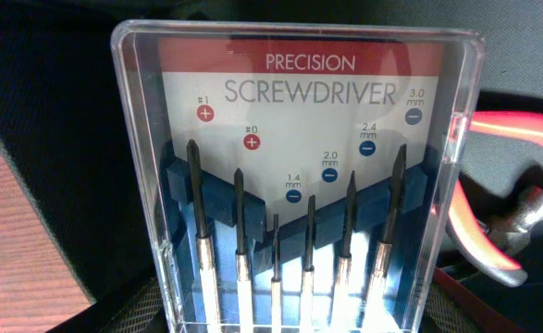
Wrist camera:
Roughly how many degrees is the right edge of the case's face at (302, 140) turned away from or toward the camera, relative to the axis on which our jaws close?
0°

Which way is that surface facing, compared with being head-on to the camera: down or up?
down

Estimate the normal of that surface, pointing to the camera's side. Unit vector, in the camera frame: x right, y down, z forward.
[-0.08, 0.32, -0.94]

